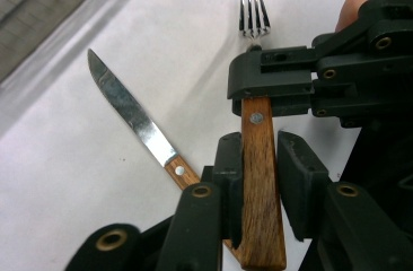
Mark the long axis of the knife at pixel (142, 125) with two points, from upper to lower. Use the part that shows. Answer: (84, 53) and (191, 186)
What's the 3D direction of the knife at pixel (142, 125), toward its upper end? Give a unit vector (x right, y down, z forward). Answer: x=-0.63, y=-0.74, z=0.24
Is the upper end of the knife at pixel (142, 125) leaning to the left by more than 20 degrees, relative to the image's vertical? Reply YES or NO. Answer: YES
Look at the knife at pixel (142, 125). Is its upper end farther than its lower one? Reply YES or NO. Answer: YES
